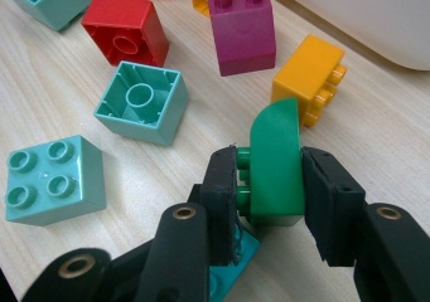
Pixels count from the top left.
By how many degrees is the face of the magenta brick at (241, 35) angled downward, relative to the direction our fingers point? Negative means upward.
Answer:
7
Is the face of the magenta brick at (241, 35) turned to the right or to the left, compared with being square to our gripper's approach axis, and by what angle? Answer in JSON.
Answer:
{"direction": "right", "degrees": 5}
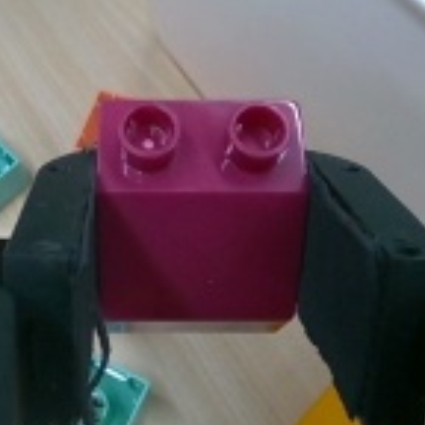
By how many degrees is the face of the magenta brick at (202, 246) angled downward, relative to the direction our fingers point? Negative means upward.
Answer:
1
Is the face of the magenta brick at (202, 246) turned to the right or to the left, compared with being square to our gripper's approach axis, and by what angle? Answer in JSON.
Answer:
{"direction": "left", "degrees": 2}
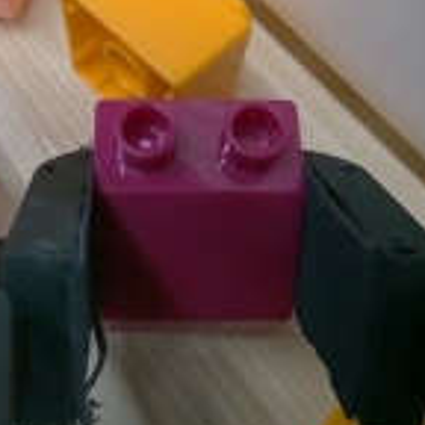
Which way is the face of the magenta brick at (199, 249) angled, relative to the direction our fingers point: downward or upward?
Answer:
down
